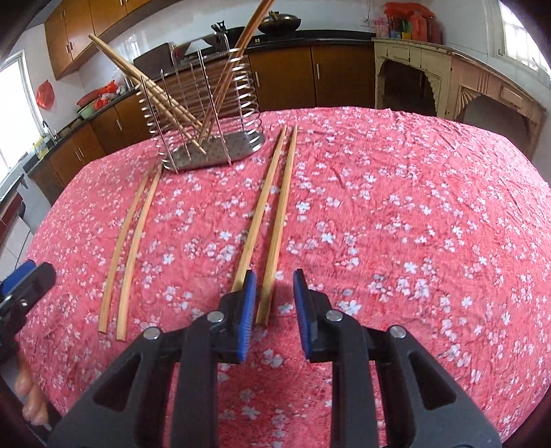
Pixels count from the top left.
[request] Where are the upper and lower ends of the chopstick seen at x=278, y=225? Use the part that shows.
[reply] x=296, y=125 and x=260, y=325
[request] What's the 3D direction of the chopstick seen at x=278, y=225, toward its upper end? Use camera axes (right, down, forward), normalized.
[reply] [0.14, -0.76, 0.63]
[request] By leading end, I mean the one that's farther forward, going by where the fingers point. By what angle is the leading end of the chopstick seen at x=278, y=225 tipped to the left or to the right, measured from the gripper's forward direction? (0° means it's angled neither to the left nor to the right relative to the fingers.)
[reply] right by 10 deg
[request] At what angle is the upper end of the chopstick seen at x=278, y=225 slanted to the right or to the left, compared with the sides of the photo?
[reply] right by 10 deg
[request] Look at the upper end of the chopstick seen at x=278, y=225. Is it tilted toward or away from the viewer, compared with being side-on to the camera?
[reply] away
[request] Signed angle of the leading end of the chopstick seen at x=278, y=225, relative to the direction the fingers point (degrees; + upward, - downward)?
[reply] 36
